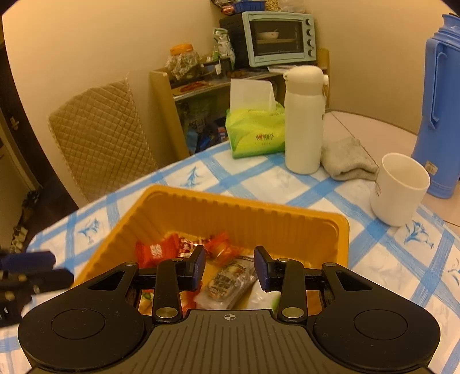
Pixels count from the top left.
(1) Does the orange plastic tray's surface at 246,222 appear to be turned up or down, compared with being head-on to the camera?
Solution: down
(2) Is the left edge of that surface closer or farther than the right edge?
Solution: farther
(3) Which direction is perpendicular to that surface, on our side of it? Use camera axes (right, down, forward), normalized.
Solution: [-0.40, 0.42, -0.82]
